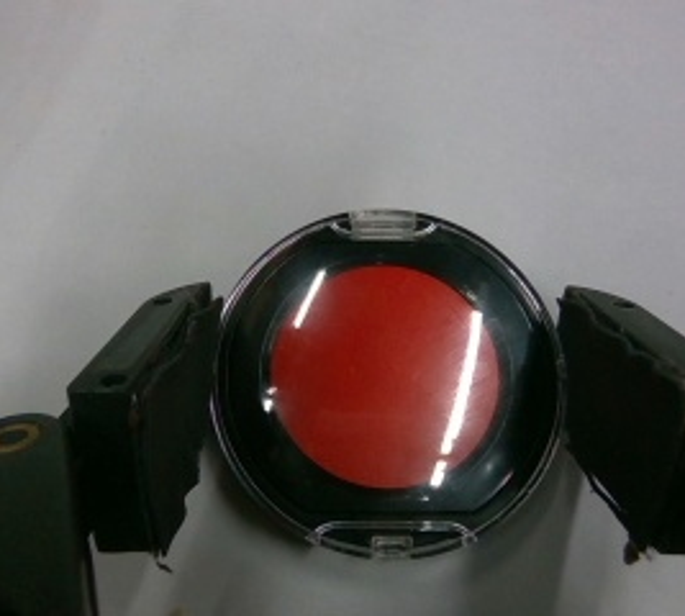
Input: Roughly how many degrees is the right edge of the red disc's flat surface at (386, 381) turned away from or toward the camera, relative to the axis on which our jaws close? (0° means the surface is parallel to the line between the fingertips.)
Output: 0 deg.
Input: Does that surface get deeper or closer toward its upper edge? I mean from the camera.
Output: Deeper.
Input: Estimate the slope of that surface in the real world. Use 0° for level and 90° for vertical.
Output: 4 deg.
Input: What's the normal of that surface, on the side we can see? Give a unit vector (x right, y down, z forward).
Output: x=0.02, y=-0.28, z=-0.96
